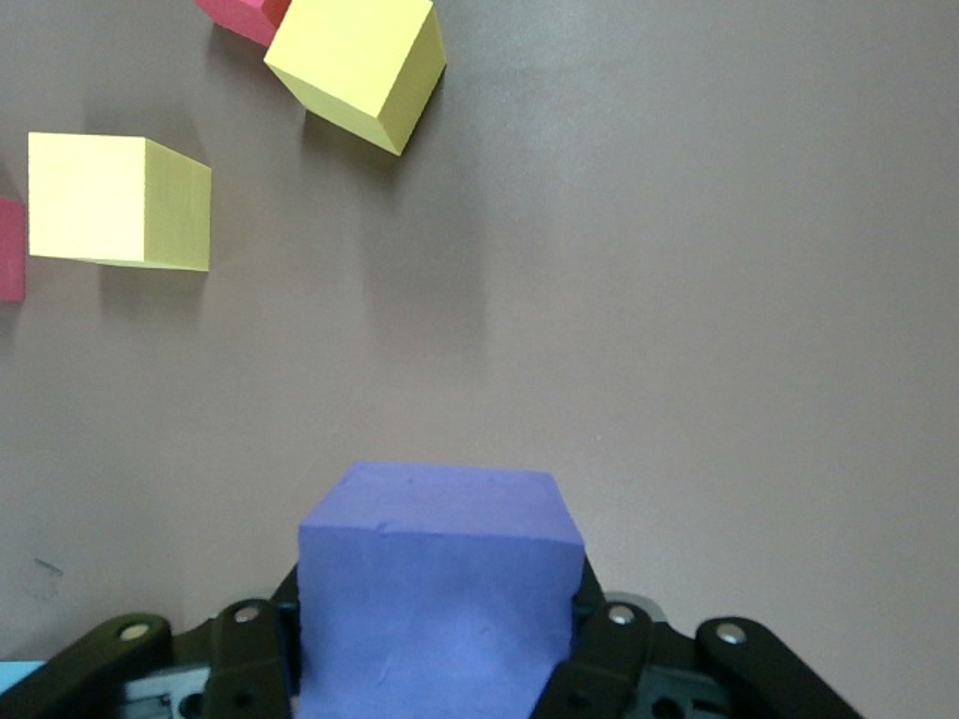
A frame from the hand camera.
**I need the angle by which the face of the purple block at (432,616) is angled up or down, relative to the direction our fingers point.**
1° up

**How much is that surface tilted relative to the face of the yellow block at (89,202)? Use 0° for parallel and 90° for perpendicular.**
5°

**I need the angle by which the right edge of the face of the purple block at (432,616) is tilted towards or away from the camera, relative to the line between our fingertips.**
4° away

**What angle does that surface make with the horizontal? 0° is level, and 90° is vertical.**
6°

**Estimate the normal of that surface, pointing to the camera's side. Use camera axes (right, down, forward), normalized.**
x=0.05, y=0.05, z=-1.00

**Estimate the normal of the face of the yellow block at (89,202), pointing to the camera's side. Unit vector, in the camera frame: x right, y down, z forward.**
x=-0.04, y=0.06, z=-1.00

